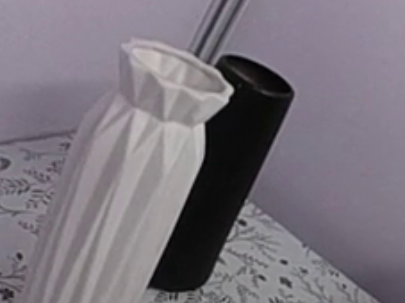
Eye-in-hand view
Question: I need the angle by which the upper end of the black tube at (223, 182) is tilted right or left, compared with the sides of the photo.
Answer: right by 24 deg

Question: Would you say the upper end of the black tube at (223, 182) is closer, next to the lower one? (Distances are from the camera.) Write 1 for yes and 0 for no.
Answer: 1

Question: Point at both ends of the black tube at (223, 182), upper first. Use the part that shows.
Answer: (276, 71) and (174, 295)

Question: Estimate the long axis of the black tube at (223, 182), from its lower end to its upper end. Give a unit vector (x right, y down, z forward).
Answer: x=0.37, y=-0.85, z=-0.38

